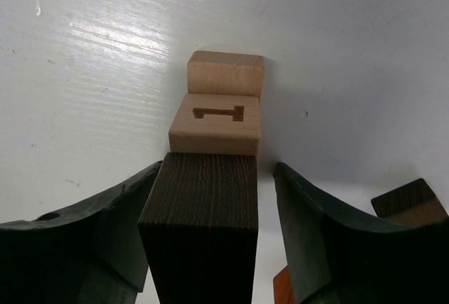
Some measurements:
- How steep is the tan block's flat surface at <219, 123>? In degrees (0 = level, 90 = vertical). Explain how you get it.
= Normal (right, down, forward): [0.02, -0.80, -0.61]
Up: [-0.08, 0.60, -0.80]
Result: 90°
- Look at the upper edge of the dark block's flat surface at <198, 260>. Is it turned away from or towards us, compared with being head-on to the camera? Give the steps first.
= Normal (right, down, forward): [-0.09, 0.56, -0.82]
Result: Towards
